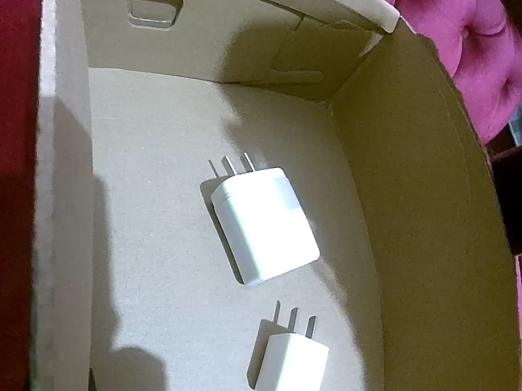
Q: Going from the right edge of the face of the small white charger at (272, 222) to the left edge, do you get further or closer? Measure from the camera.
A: Closer
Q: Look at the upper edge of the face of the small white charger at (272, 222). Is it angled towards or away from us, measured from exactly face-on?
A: Away from us
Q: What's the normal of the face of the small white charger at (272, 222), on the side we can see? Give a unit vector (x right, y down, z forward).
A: x=0.47, y=-0.40, z=-0.79
